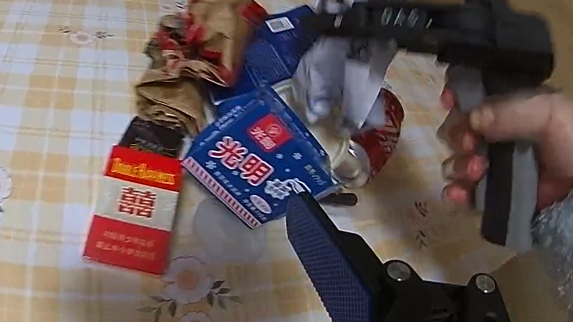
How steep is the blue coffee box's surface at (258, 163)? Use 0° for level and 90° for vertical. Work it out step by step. Normal (right, down, forward): [-0.07, 0.55, -0.83]
Up: [0.42, -0.60, -0.68]
Result: 78 degrees
